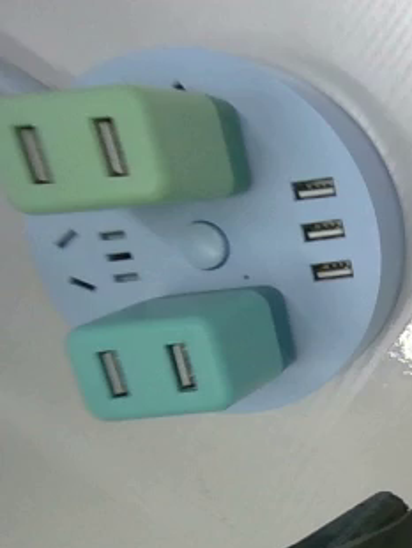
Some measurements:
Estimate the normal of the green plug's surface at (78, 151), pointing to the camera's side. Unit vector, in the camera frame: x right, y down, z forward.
(-0.44, 0.18, -0.88)
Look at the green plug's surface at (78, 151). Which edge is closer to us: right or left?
The right edge
